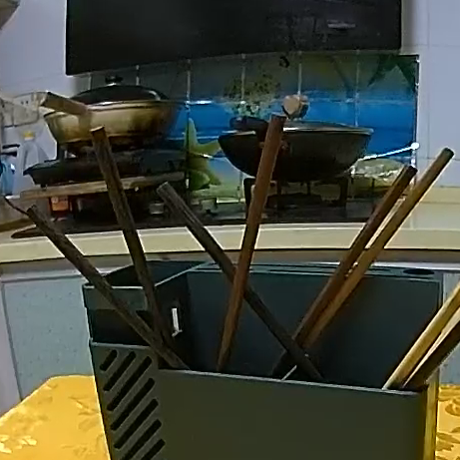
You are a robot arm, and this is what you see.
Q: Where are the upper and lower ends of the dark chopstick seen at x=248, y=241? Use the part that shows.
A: x=280, y=113 and x=220, y=371
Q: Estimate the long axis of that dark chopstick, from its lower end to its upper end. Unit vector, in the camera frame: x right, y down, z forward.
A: [0.19, -0.93, -0.33]
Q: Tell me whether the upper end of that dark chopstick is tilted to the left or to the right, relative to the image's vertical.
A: to the right
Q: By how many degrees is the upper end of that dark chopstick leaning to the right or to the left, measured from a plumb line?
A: 15° to the right
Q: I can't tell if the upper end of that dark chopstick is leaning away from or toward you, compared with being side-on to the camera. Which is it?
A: toward me
